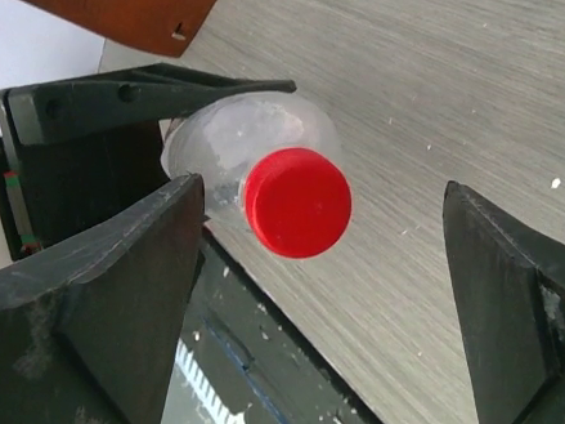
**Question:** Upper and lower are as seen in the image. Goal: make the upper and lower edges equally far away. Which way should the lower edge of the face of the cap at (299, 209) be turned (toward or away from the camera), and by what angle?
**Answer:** Turn it toward the camera by 12 deg

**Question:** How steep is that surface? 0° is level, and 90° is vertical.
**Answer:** 54 deg

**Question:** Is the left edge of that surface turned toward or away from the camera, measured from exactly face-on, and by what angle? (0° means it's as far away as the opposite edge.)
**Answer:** Toward by 5 deg

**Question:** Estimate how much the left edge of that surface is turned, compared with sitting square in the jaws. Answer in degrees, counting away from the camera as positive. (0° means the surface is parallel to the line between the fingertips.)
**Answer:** -8

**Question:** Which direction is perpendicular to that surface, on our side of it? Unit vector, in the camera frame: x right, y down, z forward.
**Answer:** (0.05, 0.22, -0.97)

